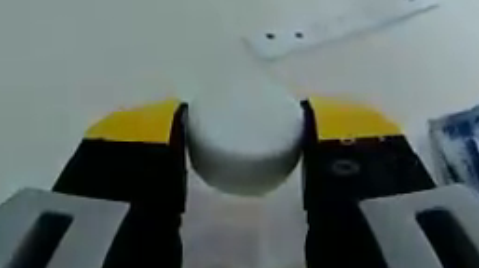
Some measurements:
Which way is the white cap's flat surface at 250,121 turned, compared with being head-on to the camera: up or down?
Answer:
Up
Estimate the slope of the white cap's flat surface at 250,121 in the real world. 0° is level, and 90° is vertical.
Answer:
13 degrees
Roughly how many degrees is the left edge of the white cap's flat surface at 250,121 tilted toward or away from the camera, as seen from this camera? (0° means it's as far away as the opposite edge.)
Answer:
Toward the camera by 2 degrees
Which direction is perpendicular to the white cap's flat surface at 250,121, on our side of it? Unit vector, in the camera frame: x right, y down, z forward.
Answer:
x=0.01, y=-0.48, z=-0.88
